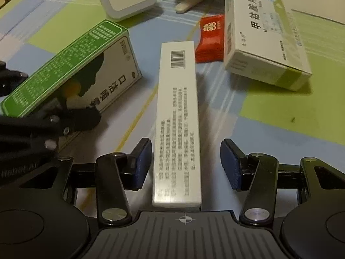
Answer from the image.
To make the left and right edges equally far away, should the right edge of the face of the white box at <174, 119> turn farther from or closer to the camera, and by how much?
Turn it 7° farther from the camera.
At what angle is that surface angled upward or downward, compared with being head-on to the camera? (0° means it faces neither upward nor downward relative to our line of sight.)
31° up.
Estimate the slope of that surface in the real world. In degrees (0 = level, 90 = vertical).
1°.
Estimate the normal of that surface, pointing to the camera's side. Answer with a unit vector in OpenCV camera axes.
[-0.12, -0.48, -0.87]
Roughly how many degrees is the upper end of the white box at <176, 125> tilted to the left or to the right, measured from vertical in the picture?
0°.
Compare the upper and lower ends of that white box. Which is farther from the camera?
Upper.
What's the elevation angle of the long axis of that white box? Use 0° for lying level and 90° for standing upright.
1°.
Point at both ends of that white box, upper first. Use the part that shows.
<177, 40> and <176, 210>
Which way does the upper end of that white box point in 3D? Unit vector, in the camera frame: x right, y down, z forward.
[0.02, -0.88, 0.47]
